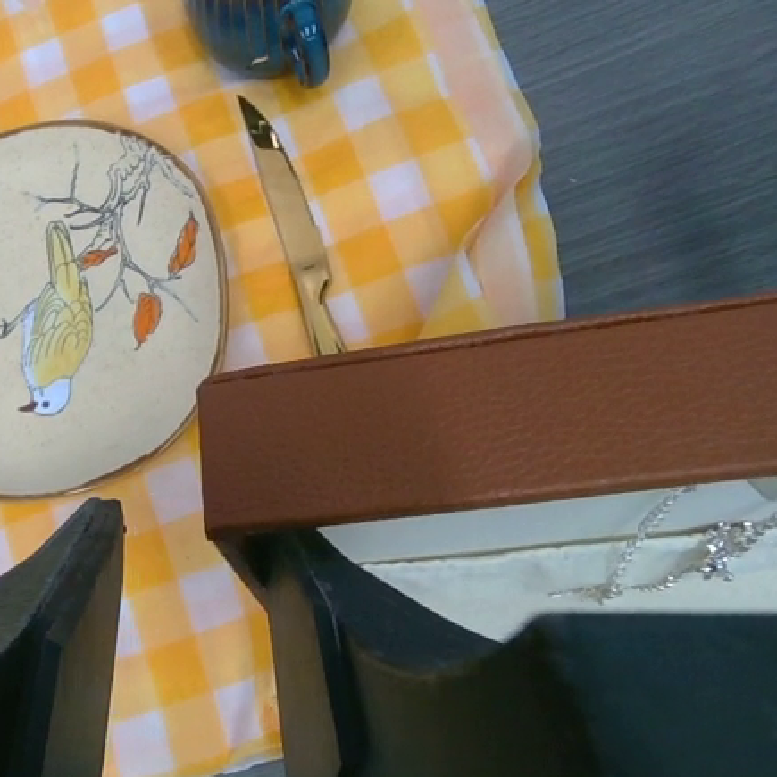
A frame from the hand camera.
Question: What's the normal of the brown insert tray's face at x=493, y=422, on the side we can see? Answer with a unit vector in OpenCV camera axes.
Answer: (0.01, -0.39, -0.92)

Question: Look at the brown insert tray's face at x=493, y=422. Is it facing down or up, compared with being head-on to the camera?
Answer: Up.

